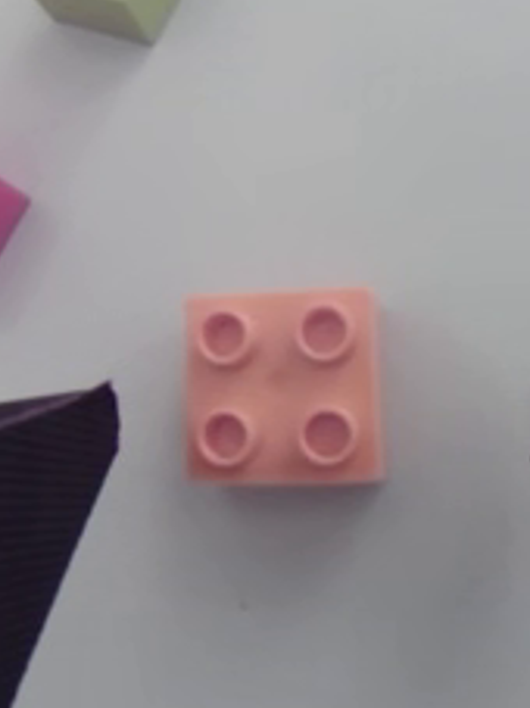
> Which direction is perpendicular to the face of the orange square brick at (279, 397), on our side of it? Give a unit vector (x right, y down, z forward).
(-0.20, -0.12, -0.97)
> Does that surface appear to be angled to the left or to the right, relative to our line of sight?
Left
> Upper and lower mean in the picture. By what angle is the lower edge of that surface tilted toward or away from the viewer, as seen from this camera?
Toward by 3 degrees
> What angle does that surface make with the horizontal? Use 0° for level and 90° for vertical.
1 degree
